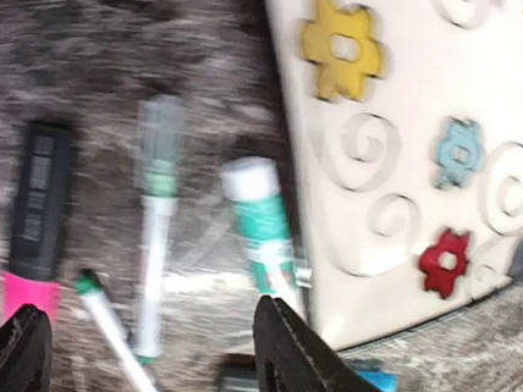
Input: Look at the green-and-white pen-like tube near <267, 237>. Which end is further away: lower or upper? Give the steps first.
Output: Ends: upper <243, 158>; lower <288, 318>
Axis, lower to upper (right, down, forward): (-0.27, -0.91, -0.31)
Result: Lower
